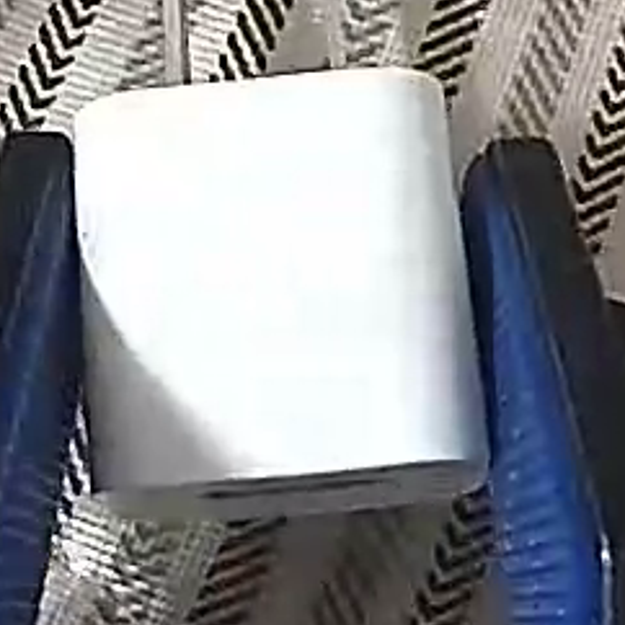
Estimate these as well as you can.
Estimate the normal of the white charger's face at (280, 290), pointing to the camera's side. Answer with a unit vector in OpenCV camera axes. x=-0.06, y=-0.18, z=-0.98
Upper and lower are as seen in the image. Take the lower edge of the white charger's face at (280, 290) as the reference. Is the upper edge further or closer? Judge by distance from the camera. further
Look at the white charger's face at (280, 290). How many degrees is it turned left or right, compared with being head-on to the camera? 4 degrees left
